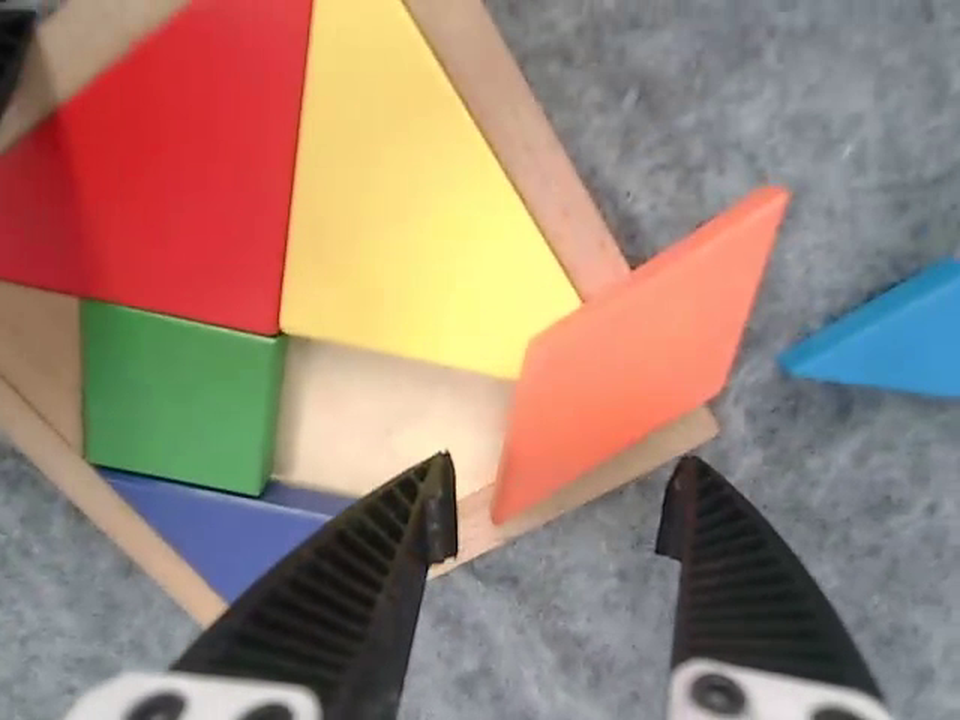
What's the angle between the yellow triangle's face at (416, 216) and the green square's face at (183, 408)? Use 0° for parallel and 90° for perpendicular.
1°
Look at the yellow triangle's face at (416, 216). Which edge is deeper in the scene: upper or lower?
lower
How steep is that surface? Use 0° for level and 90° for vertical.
2°
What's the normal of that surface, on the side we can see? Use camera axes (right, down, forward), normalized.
[-0.04, 0.39, -0.92]
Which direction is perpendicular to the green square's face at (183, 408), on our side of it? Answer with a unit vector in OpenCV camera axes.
[-0.02, 0.39, -0.92]
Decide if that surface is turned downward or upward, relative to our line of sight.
down
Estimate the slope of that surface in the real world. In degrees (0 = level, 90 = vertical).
1°
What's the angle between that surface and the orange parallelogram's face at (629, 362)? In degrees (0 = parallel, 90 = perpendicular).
1°
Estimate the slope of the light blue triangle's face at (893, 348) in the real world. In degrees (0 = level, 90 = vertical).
1°
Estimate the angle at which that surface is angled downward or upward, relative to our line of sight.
down by 24°
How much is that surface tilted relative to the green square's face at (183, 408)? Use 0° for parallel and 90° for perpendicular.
1°
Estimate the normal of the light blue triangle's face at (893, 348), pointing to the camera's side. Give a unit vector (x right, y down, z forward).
[-0.04, 0.38, -0.92]
